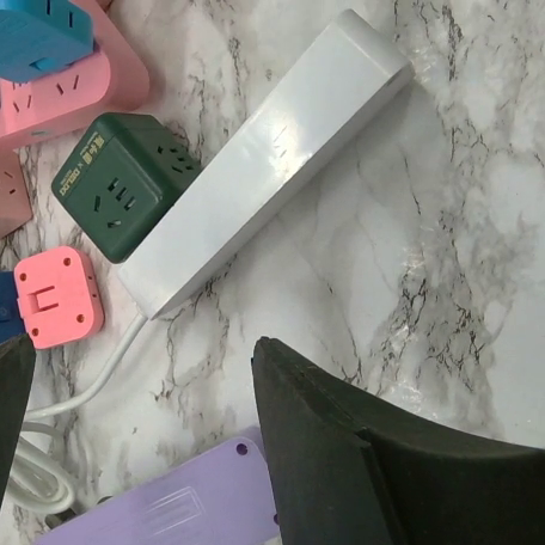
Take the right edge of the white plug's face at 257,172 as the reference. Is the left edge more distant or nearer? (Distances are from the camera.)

more distant

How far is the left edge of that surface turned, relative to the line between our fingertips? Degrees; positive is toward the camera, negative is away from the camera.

-29

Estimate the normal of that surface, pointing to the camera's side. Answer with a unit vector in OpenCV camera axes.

(-0.29, 0.20, -0.94)

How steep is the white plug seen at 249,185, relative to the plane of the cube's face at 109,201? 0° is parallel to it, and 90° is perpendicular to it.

1°

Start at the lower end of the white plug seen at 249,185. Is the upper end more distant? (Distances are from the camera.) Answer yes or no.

no

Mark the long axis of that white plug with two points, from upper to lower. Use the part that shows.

385,38 and 136,307

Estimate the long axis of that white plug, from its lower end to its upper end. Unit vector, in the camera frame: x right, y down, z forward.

(0.69, -0.64, -0.35)

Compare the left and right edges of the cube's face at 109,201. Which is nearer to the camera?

right

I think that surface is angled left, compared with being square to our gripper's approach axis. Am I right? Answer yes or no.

yes

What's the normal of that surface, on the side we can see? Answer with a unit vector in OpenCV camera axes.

(-0.25, 0.22, -0.94)

